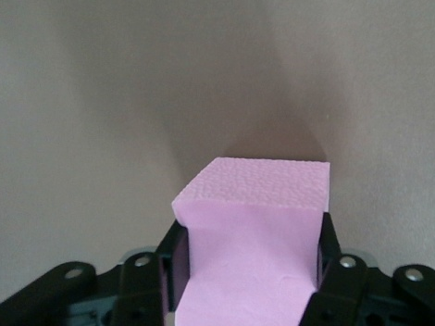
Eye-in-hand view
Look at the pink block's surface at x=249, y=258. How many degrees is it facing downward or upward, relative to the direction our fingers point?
down by 3°
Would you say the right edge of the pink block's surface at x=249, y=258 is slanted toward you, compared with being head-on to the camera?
yes
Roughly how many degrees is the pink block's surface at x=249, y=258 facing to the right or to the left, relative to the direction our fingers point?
left by 7°
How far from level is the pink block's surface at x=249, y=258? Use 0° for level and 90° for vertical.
1°
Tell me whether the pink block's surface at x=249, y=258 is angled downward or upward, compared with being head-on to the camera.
down
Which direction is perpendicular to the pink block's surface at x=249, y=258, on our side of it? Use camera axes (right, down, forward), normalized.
x=-0.28, y=0.29, z=-0.91
